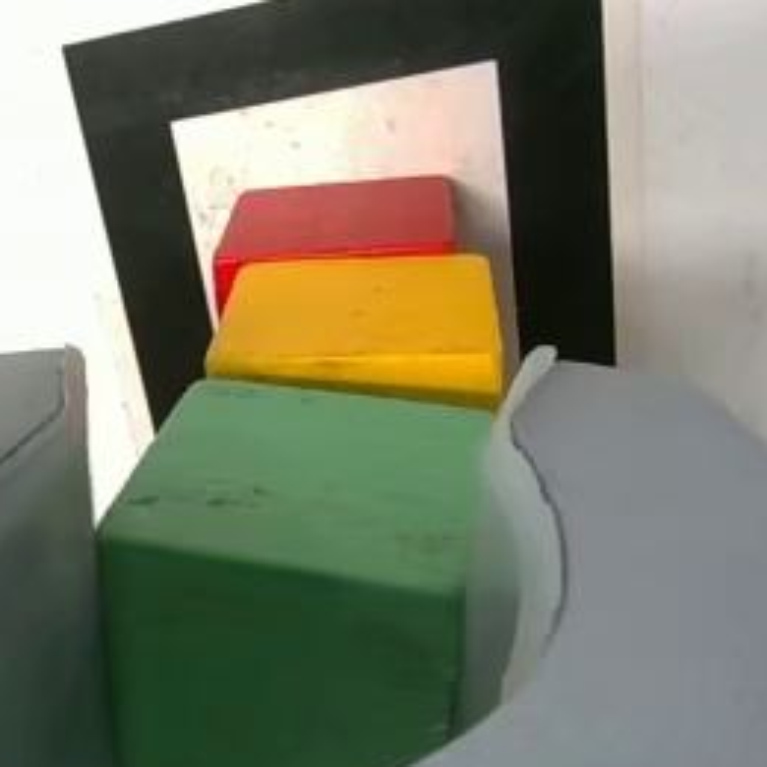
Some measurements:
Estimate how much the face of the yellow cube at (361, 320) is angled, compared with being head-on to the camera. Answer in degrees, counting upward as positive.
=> 65
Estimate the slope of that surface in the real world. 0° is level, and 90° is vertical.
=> 88 deg
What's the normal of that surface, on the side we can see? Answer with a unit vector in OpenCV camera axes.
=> (-0.03, -0.88, -0.47)
